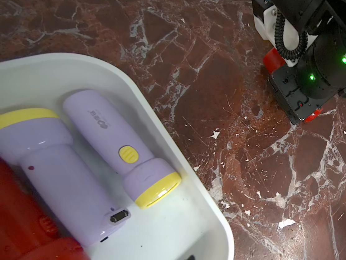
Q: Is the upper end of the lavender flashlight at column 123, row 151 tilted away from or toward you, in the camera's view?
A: away from me
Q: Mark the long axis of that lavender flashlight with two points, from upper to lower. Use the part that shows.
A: column 72, row 94 and column 165, row 196
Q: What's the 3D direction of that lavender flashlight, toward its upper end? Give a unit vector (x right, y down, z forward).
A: (-0.59, -0.74, 0.32)
